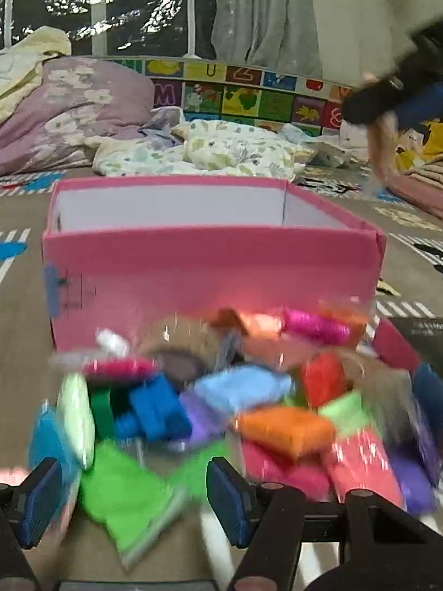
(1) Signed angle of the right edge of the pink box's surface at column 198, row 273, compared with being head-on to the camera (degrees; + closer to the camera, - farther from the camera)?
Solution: -16
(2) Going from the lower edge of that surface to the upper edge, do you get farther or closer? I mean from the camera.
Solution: Closer.
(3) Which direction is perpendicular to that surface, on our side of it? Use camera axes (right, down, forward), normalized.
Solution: (0.30, 0.41, -0.86)
